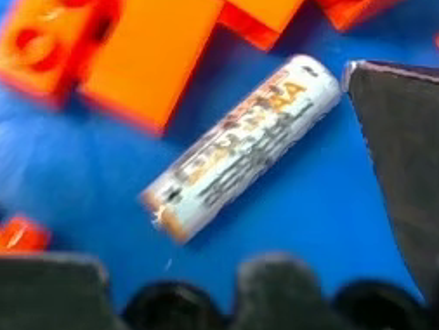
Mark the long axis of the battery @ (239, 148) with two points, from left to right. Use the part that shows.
(155, 225) and (325, 68)
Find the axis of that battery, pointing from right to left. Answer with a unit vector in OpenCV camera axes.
(-0.72, 0.66, -0.22)
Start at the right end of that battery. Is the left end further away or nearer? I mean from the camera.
nearer
